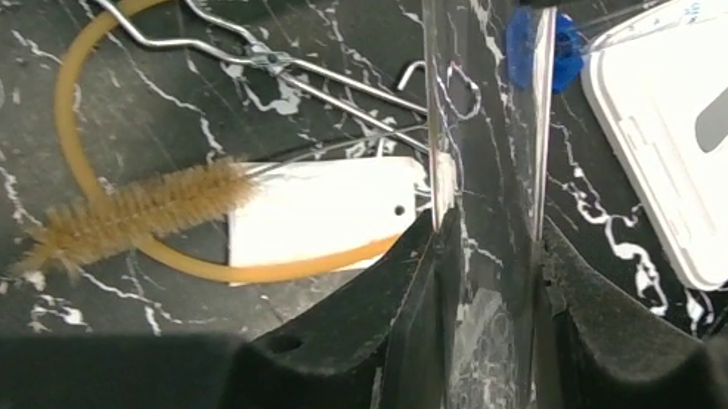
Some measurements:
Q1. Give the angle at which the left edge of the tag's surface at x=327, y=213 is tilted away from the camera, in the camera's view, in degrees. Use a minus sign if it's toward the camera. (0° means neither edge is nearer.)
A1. -18

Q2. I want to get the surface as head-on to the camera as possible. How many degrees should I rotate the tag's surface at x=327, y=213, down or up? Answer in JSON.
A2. {"turn": "up", "degrees": 1}

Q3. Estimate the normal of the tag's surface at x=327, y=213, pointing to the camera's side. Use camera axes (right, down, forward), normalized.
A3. (0.36, 0.00, -0.93)

